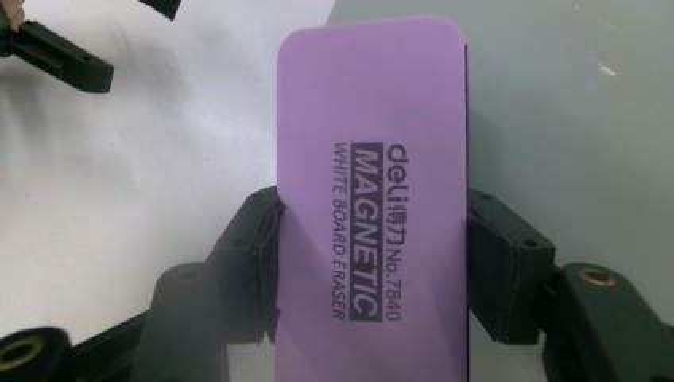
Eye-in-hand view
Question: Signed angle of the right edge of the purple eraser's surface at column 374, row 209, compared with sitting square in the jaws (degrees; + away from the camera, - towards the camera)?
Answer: -14

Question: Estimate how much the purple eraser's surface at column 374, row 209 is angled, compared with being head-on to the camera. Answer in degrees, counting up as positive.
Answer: 0

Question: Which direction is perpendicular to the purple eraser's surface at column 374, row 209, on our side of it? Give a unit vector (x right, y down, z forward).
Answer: x=-0.23, y=-0.05, z=-0.97

